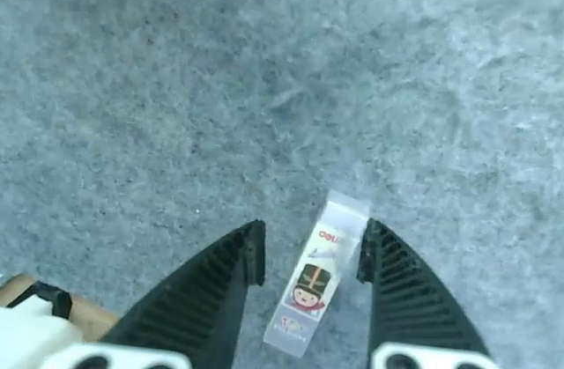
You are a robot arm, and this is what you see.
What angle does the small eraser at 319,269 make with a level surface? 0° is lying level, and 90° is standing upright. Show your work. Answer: Ends: upper 354,196; lower 280,350
Axis, lower to upper (right, down, forward): [0.40, -0.89, -0.24]
Up: [-0.19, 0.23, -0.95]
Result: 3 degrees.
